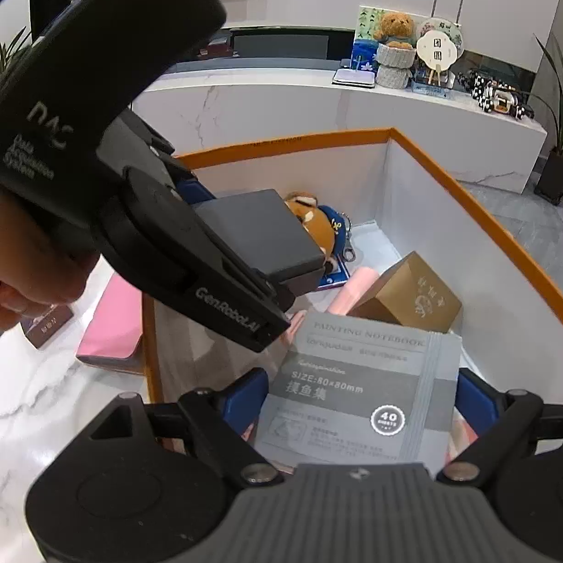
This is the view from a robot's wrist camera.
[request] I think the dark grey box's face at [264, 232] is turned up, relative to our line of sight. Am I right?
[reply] Yes.
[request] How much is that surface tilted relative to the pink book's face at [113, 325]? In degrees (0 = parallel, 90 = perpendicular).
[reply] 18 degrees.
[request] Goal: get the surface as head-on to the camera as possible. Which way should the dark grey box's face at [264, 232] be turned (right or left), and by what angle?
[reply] Turn it left by 7 degrees.
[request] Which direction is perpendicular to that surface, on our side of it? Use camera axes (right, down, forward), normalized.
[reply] x=0.12, y=-0.60, z=-0.79
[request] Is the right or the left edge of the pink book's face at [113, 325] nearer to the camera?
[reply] Right.
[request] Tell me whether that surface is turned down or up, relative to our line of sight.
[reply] Up.
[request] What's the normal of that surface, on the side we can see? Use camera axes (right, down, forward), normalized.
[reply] x=-0.17, y=-0.68, z=-0.71
